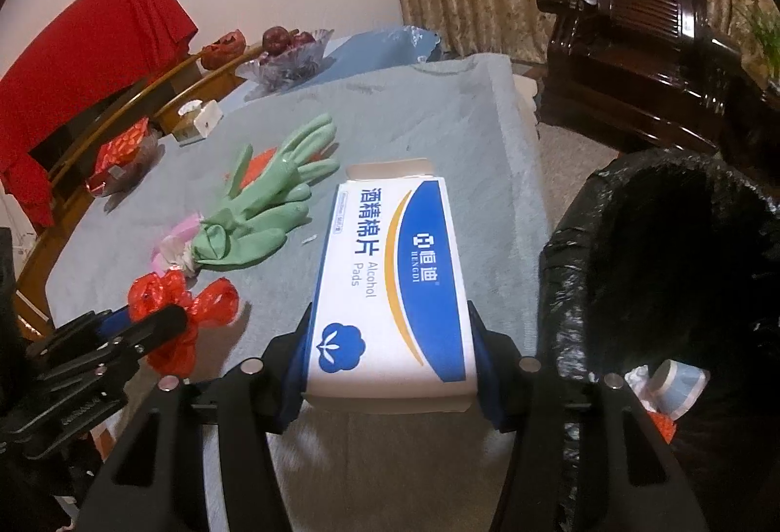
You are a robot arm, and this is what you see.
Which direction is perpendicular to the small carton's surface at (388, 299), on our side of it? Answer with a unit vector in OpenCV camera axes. x=-0.09, y=-0.57, z=-0.82
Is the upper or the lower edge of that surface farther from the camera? upper
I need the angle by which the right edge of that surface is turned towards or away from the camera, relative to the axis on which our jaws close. towards by 5°
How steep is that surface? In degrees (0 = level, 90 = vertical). 9°
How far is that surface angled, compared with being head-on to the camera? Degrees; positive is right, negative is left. -6
